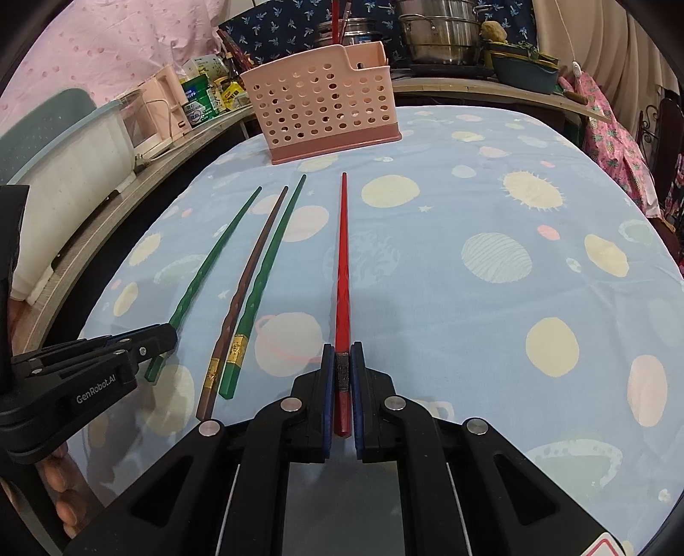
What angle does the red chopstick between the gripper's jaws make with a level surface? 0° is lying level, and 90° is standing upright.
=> 3 degrees
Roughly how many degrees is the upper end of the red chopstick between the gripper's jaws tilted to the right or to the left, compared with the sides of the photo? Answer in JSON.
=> {"direction": "none", "degrees": 0}
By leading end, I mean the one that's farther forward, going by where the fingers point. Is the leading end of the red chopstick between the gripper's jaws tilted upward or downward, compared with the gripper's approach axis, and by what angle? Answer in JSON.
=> {"direction": "up", "degrees": 32}
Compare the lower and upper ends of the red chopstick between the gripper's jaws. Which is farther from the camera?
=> the upper end
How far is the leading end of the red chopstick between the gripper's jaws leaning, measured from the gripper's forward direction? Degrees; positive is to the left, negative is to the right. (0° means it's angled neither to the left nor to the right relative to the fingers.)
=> 0
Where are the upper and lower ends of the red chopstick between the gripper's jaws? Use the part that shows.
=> x=343, y=173 and x=343, y=437
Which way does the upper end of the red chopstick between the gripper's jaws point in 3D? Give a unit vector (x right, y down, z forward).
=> x=0.01, y=-0.70, z=0.71
